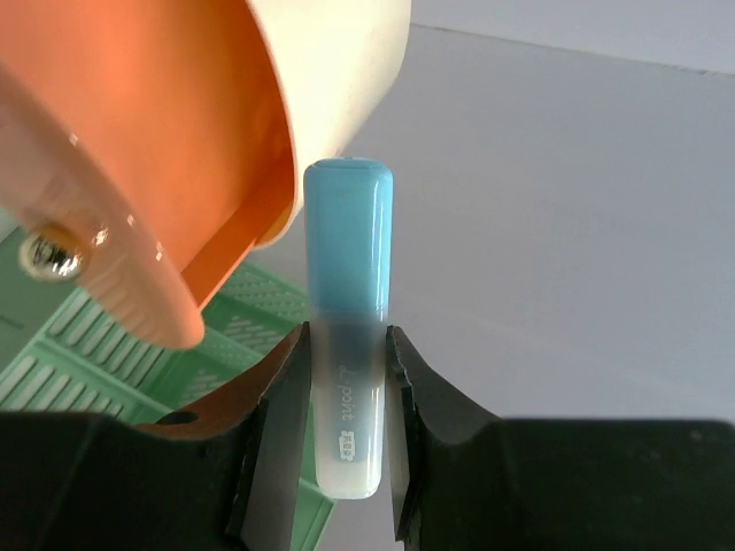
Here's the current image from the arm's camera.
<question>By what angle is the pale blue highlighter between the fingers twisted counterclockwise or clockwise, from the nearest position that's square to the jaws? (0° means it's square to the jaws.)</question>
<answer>Clockwise by 1 degree.</answer>
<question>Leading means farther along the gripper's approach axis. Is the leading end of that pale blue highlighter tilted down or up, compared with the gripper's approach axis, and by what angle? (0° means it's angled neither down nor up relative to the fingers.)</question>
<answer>Up by 64 degrees.</answer>
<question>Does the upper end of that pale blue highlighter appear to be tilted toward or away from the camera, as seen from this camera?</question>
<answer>Toward the camera.</answer>
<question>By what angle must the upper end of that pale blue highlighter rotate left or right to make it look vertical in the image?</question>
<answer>0 degrees.</answer>
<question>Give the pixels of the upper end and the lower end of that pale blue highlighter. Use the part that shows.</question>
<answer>column 347, row 158 and column 347, row 498</answer>
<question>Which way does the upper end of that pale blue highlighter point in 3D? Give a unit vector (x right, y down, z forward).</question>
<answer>x=0.02, y=-0.92, z=-0.40</answer>
